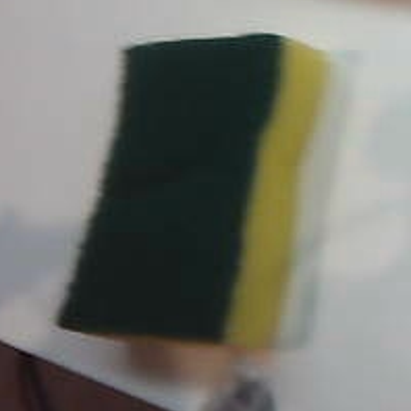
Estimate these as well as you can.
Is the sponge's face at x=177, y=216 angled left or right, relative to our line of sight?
left
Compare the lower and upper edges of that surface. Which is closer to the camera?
the lower edge
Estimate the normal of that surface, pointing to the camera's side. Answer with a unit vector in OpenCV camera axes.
[-0.67, -0.21, -0.72]
